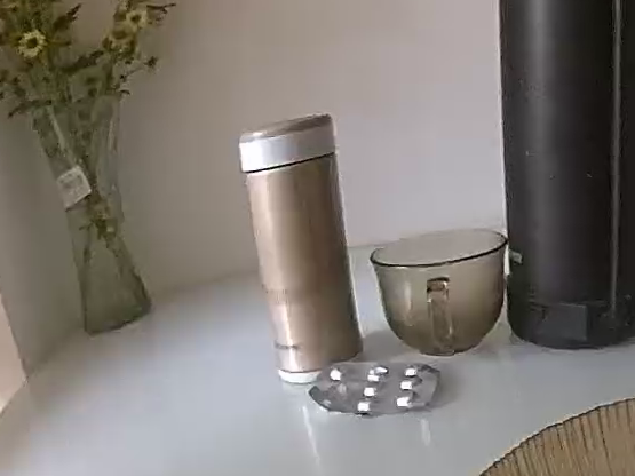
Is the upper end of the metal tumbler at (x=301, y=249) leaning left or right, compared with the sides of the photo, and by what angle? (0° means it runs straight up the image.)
left by 9 degrees
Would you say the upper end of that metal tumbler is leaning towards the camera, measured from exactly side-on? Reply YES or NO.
YES
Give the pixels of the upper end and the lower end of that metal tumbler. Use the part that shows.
(x=284, y=120) and (x=324, y=378)
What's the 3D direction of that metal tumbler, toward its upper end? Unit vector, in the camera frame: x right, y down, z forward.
x=-0.18, y=-0.97, z=-0.19
